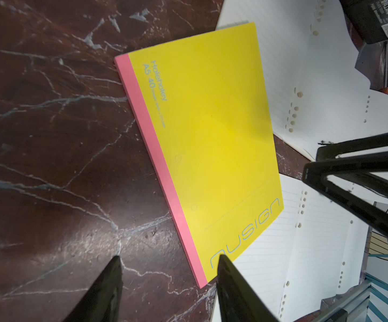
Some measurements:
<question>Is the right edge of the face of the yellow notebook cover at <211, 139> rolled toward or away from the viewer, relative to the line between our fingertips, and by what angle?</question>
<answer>28 degrees away</answer>
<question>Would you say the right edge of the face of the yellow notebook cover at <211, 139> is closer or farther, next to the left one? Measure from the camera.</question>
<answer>Farther</answer>
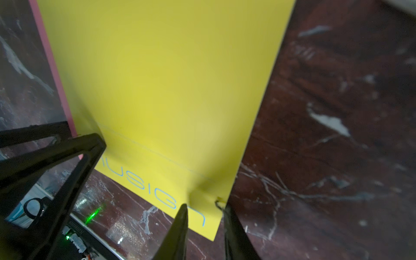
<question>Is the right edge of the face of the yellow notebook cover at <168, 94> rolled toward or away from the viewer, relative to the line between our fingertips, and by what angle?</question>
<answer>21 degrees toward</answer>
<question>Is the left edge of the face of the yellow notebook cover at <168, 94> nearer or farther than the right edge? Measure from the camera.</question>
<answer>Farther</answer>
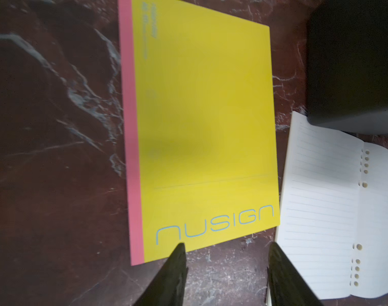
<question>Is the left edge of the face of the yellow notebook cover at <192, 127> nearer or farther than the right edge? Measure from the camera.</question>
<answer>Nearer</answer>
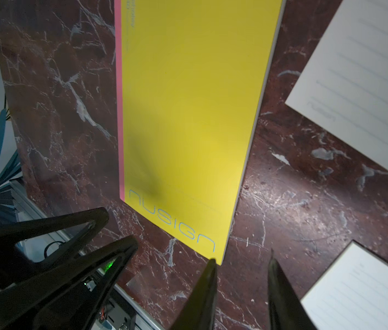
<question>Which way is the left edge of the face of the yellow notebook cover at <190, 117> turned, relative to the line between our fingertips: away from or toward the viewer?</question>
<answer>Away</answer>
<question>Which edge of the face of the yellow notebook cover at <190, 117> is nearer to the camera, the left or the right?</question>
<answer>Right</answer>
